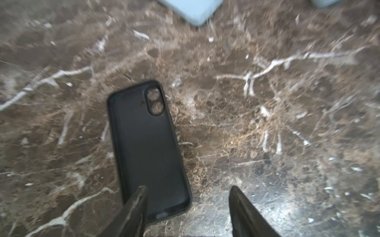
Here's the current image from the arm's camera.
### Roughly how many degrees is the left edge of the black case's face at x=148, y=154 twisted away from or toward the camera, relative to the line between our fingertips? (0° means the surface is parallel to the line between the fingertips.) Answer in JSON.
{"direction": "away", "degrees": 1}

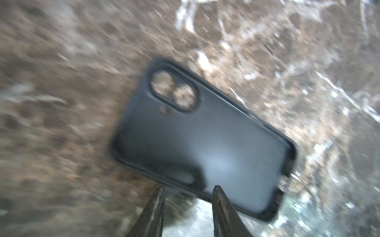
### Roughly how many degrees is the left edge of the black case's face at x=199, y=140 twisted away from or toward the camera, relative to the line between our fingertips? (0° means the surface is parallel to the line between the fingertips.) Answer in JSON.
{"direction": "toward", "degrees": 15}

